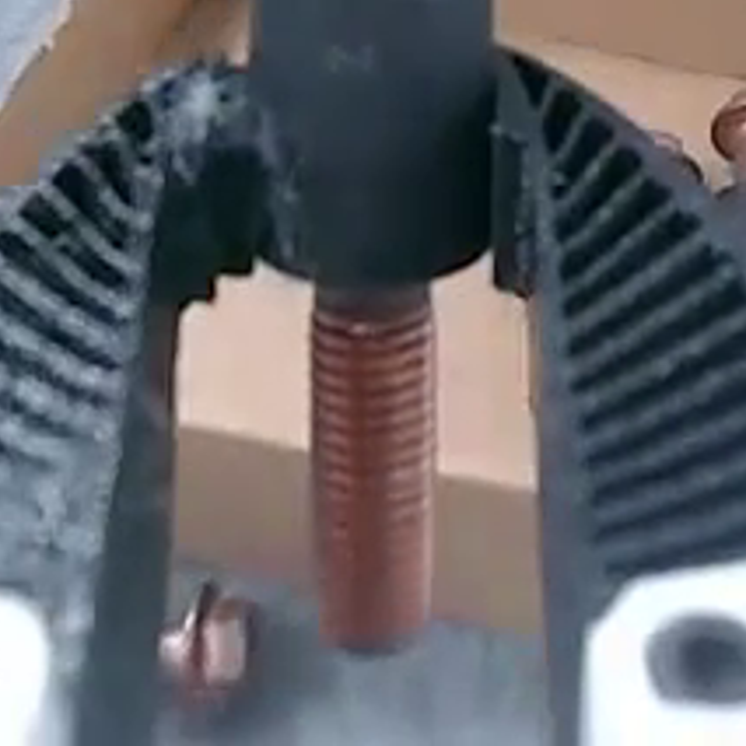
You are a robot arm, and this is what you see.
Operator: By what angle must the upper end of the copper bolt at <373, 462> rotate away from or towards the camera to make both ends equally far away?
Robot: turn it 36° away from the camera
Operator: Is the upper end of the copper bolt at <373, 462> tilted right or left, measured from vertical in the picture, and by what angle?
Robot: 0°
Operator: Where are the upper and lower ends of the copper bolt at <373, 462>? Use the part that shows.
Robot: <374, 289> and <373, 650>
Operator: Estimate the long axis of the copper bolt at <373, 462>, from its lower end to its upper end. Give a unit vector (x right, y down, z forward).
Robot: x=-0.01, y=-0.84, z=-0.54
